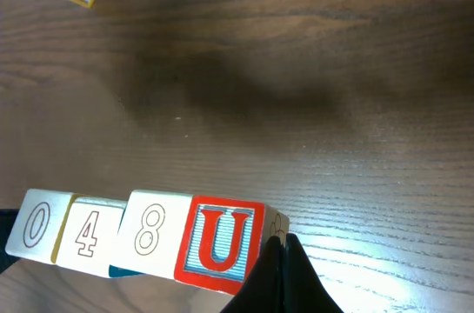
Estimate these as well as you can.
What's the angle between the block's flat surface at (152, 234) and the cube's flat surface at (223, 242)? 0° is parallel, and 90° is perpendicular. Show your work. Normal (right, down, forward): x=-0.44, y=-0.35, z=-0.83
Other normal: x=-0.41, y=-0.35, z=-0.84
Result: 2°
